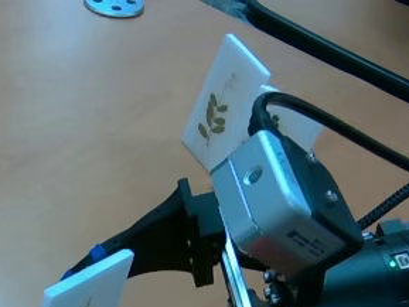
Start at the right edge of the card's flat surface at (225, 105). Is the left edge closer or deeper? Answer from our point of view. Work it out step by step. Normal (right, down, forward): x=-0.78, y=0.00, z=-0.62
Result: Deeper.
